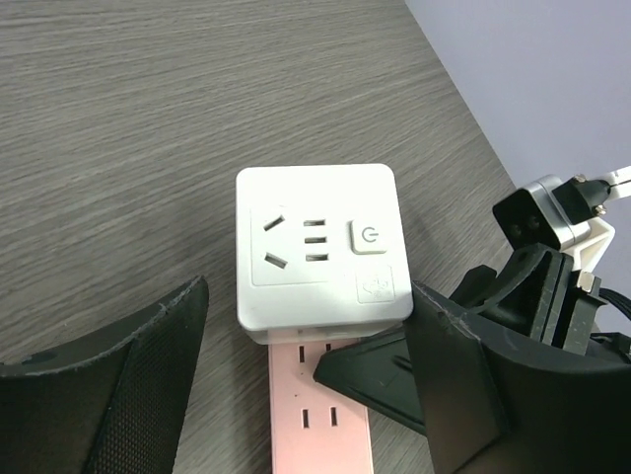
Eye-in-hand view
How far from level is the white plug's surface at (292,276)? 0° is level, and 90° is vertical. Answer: 24 degrees.
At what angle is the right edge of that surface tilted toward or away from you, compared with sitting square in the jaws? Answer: 7 degrees away from me.
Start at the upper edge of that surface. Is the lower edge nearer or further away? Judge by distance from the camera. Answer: Nearer.
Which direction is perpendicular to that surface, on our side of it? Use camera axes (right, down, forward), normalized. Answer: [0.13, -0.32, -0.94]
